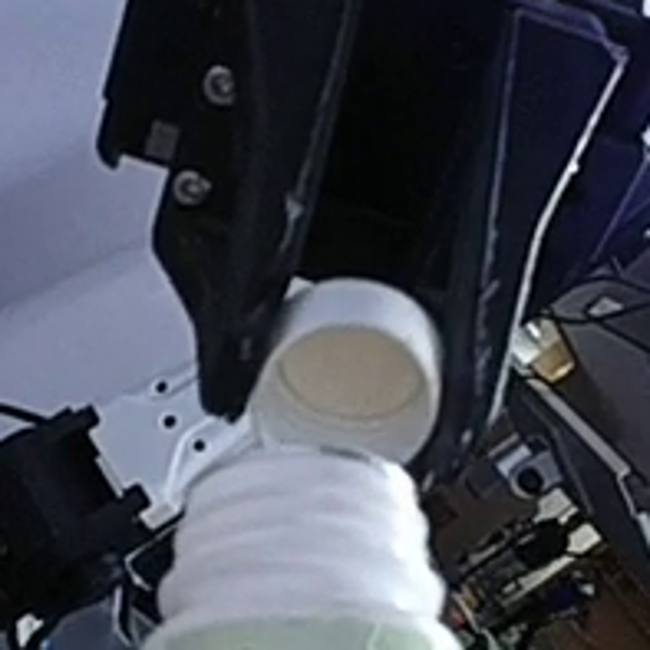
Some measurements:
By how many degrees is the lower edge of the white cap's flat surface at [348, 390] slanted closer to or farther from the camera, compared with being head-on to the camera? 8° farther
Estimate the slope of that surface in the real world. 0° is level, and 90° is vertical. 88°
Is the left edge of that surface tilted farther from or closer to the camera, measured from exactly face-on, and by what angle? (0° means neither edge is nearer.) 4° closer
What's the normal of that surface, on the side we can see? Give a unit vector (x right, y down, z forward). [0.06, 0.08, -0.99]
